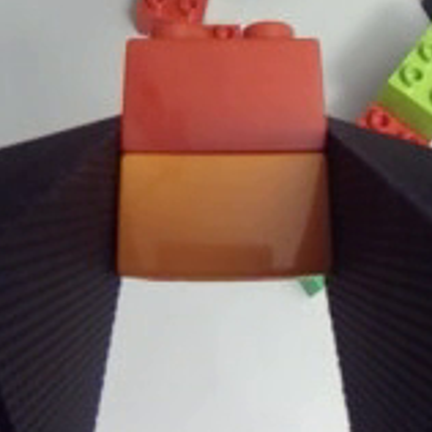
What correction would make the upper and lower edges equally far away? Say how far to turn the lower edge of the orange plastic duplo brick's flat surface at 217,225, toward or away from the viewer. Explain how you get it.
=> Normal (right, down, forward): (-0.01, 0.32, -0.95)
Result: turn it 19 deg toward the viewer
